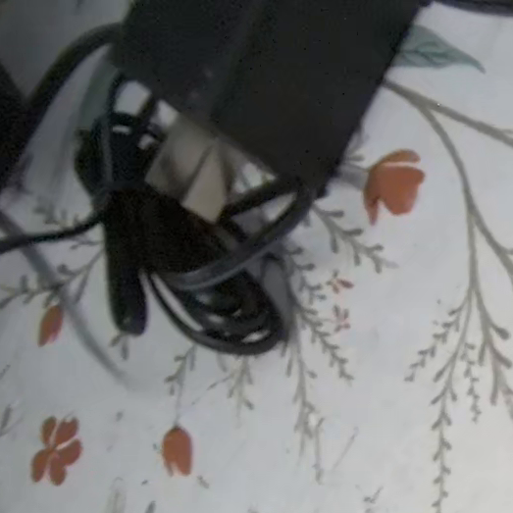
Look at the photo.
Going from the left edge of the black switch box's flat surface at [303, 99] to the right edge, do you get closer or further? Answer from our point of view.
Further

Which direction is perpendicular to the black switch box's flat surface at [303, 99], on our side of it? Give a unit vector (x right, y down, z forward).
x=0.32, y=0.22, z=-0.92

